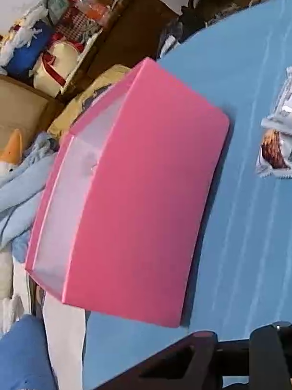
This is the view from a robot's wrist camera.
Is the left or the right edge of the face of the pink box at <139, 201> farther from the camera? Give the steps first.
Normal (right, down, forward): (0.45, -0.05, -0.89)
Result: The right edge.
